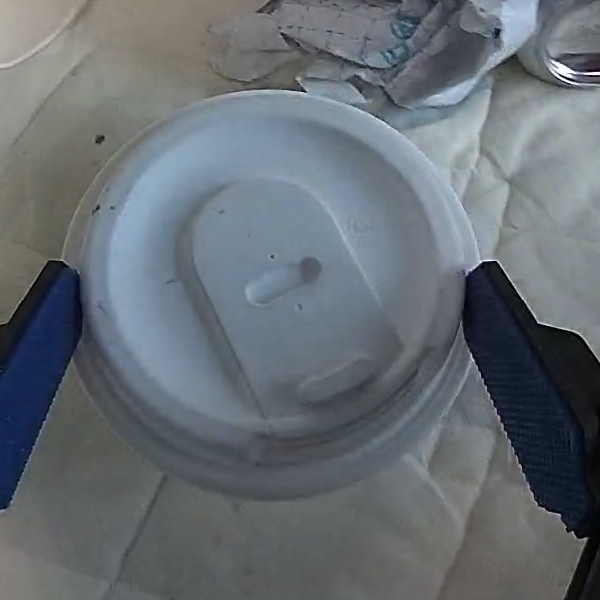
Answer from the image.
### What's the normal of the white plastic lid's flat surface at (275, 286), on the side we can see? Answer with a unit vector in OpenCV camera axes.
x=0.06, y=-0.16, z=-0.98

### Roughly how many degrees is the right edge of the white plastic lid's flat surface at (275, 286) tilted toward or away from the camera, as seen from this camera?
2 degrees away from the camera

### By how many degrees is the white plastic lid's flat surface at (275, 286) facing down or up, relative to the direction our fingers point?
42 degrees up

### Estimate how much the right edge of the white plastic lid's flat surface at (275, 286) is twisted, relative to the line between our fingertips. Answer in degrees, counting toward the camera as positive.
-1

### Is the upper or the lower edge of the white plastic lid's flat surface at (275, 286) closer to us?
the lower edge

